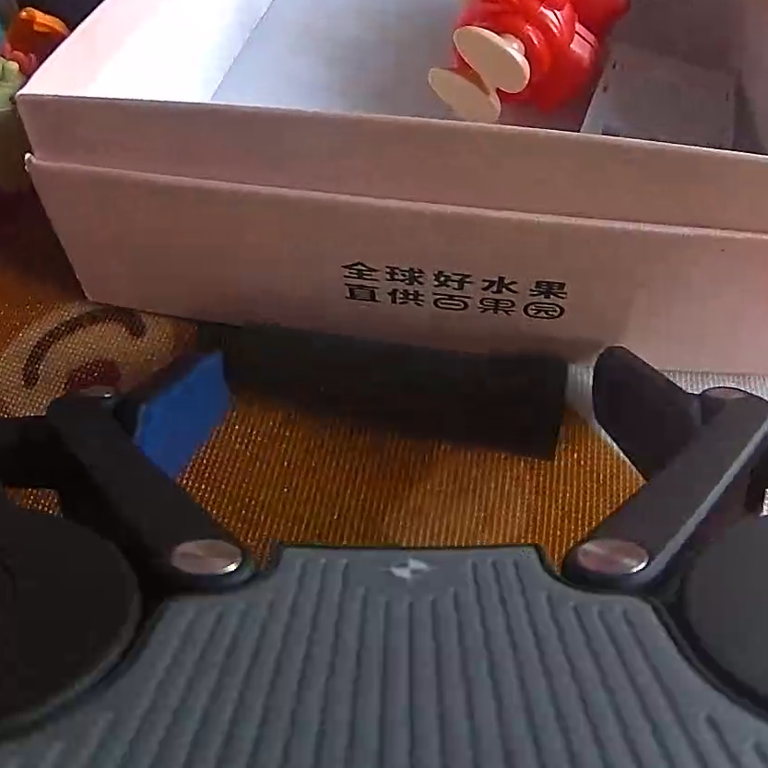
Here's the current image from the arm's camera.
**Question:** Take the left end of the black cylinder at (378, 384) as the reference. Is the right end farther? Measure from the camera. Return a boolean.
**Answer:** False

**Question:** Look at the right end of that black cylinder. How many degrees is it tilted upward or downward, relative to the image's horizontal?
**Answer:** 12 degrees down.

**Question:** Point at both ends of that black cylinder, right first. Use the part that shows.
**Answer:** (561, 416) and (196, 342)

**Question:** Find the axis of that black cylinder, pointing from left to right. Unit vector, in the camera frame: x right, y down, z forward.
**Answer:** [0.97, 0.20, -0.12]

